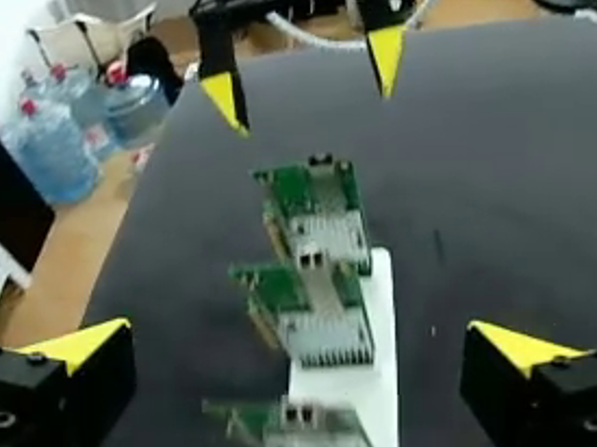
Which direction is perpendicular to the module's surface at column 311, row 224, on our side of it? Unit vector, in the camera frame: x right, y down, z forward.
[-0.10, 0.71, -0.70]

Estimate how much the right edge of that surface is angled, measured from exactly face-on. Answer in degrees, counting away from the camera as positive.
-7

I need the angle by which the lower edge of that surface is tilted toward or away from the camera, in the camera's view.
46 deg away.

